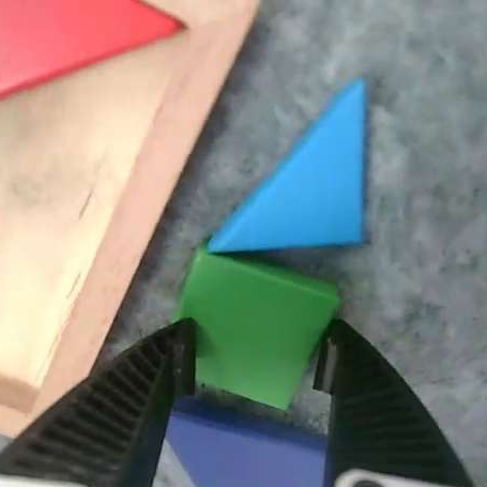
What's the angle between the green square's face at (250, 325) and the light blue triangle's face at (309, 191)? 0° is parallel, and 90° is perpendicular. 1 degree
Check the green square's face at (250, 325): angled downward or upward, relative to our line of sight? downward
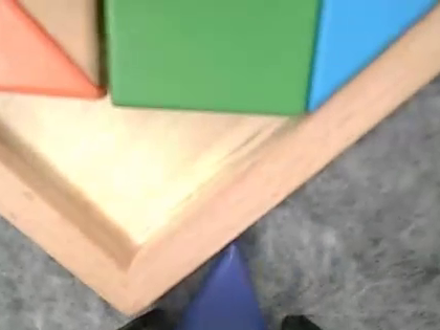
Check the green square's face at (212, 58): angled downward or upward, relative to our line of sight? downward
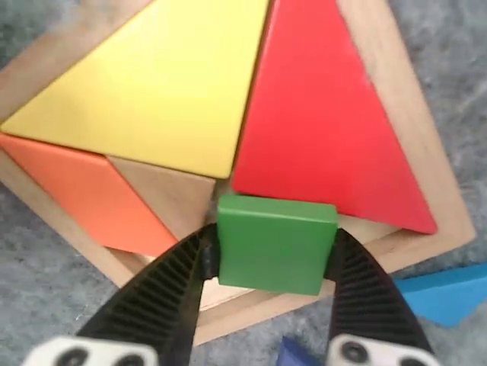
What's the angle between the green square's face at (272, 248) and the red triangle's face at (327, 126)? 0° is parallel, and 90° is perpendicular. 8 degrees
